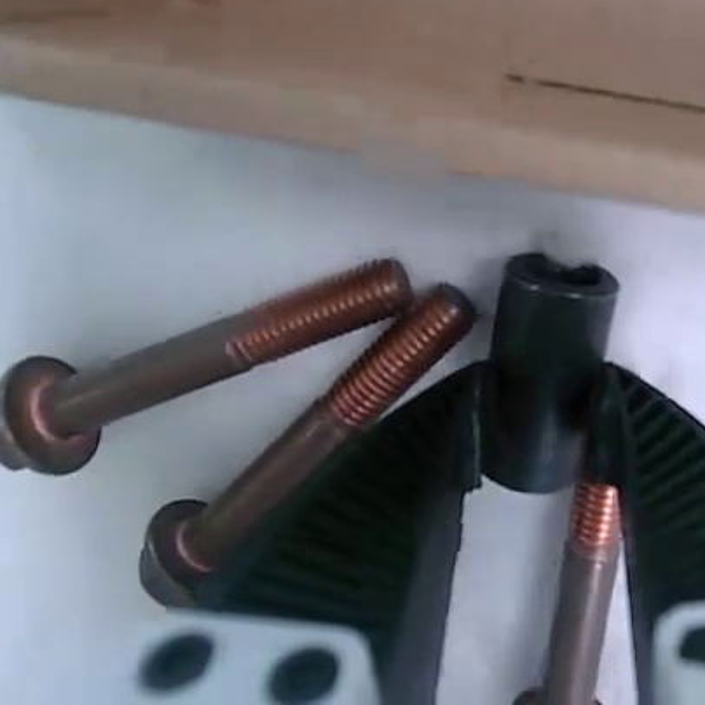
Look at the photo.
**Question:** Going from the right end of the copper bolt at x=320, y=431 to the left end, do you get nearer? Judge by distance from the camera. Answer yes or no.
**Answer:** no

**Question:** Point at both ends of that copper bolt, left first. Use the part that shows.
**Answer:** x=146, y=591 and x=465, y=297

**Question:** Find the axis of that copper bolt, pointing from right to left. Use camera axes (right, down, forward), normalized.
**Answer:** [-0.64, 0.62, 0.45]

